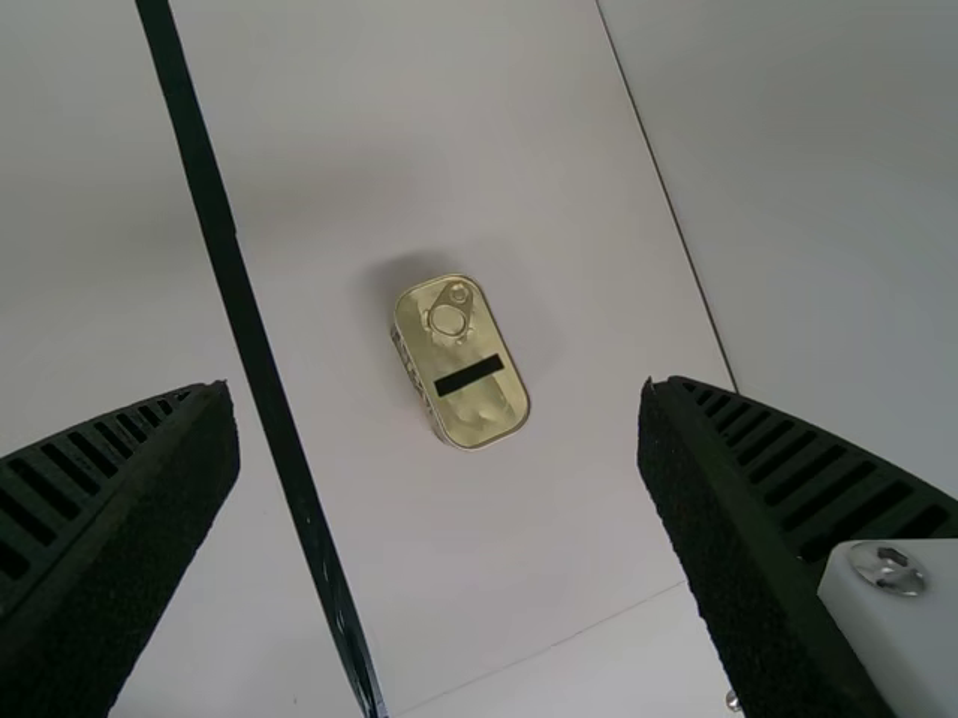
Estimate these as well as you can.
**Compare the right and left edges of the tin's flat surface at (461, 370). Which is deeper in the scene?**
Right.

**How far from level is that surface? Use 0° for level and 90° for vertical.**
2°.

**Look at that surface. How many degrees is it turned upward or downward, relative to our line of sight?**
8° up.

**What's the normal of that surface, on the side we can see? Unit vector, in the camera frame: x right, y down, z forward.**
[0.19, -0.15, -0.97]

